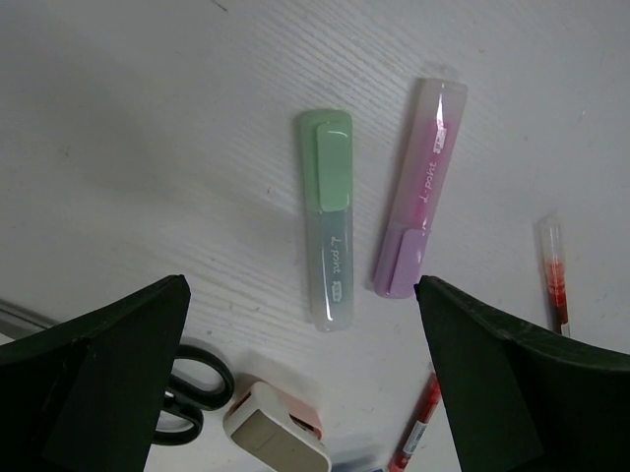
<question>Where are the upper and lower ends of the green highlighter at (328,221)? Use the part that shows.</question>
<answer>(325,109) and (331,331)</answer>
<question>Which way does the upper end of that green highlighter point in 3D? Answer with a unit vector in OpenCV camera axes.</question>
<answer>[-0.04, -0.88, -0.48]</answer>
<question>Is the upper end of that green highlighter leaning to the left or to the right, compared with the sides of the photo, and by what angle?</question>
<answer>2° left</answer>
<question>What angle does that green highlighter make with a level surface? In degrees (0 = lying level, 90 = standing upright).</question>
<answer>6°</answer>
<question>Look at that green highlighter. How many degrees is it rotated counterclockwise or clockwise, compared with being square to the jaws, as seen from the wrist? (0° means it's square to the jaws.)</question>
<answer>2° CCW</answer>
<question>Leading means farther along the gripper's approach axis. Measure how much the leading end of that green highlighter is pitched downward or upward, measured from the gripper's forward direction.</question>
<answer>68° up</answer>
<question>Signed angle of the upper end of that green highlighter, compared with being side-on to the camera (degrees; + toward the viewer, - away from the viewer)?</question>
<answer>29</answer>
